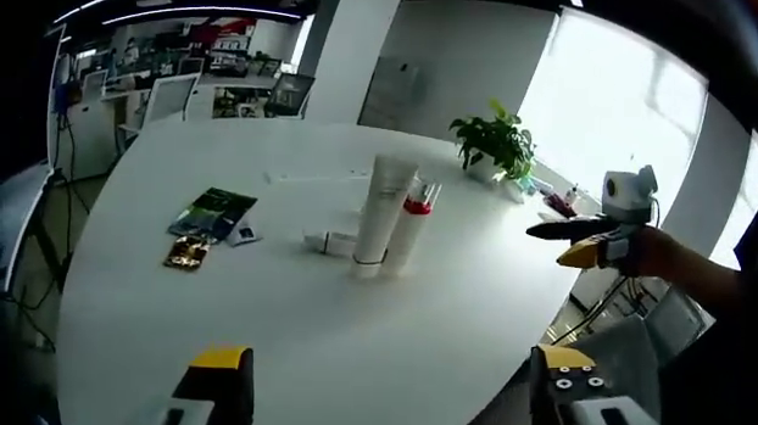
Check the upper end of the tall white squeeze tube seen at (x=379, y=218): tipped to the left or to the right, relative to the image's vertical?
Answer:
right
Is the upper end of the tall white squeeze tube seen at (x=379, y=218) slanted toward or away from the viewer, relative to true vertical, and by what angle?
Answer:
1° away
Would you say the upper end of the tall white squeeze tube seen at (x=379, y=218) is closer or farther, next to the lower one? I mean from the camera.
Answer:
closer
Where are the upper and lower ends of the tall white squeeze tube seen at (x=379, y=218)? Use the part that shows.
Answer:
(x=397, y=158) and (x=362, y=278)
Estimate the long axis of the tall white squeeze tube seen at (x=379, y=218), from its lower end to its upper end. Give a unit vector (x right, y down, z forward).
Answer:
(0.25, -0.85, -0.46)
